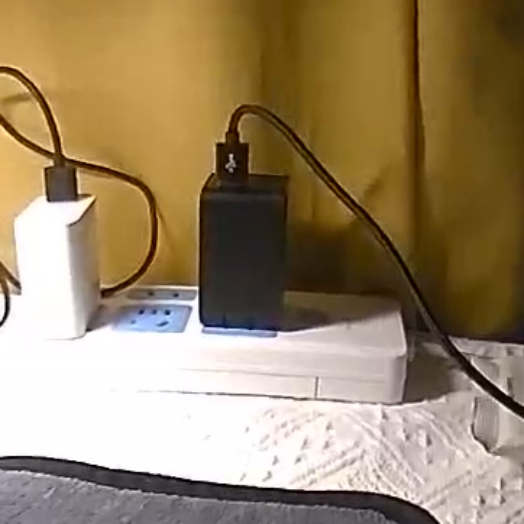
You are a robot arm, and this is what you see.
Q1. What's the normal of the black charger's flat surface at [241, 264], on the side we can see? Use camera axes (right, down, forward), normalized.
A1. [-0.05, 0.32, -0.95]

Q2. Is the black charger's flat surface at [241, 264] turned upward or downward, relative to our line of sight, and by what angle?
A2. 19 deg down

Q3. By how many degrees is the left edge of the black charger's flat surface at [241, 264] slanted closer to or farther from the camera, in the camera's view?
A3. 4 deg farther

